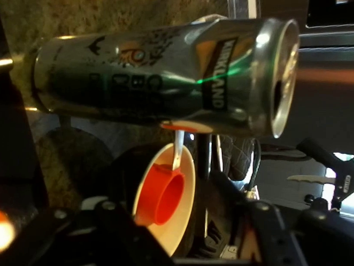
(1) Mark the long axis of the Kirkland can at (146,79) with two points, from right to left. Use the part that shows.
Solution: (296,80) and (11,78)
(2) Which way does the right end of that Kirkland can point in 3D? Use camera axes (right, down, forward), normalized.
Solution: x=0.90, y=0.11, z=-0.42
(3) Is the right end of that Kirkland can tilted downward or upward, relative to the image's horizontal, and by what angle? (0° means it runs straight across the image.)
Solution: 0°.
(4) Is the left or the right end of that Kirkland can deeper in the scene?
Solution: Left.
